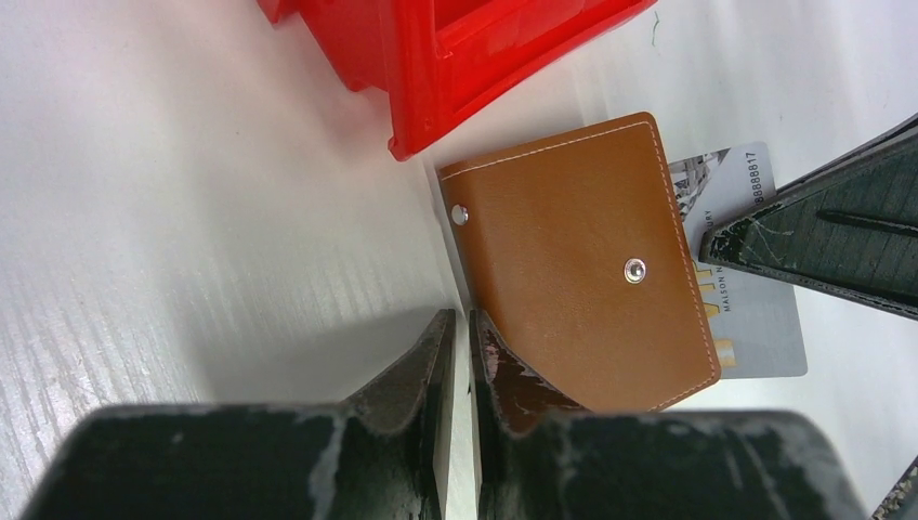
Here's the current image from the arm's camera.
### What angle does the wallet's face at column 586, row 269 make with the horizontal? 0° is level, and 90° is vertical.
16°.

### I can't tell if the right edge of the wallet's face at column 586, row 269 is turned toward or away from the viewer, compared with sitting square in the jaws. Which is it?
Away from the viewer.

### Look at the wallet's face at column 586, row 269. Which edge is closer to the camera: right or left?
The left edge.

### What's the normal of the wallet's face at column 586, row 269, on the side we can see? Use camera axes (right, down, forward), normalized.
[0.20, -0.02, -0.98]

